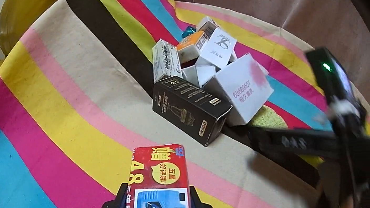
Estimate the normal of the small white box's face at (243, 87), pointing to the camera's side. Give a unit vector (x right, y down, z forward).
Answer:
(0.43, -0.27, -0.86)
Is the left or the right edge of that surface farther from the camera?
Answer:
right
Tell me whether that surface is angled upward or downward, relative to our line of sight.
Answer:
up
